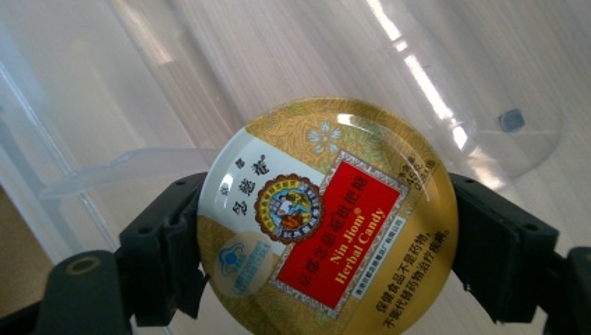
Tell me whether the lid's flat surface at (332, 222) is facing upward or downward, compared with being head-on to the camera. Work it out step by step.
Normal (right, down, forward): x=-0.02, y=0.08, z=-1.00
Result: downward
